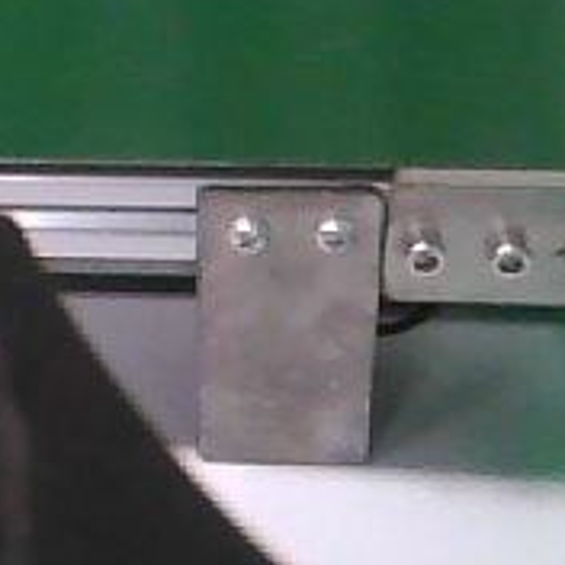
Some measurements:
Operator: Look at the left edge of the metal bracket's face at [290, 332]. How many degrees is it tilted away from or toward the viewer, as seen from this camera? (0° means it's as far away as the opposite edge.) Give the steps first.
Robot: Normal (right, down, forward): [0.06, 0.66, -0.75]
Result: Toward by 5°
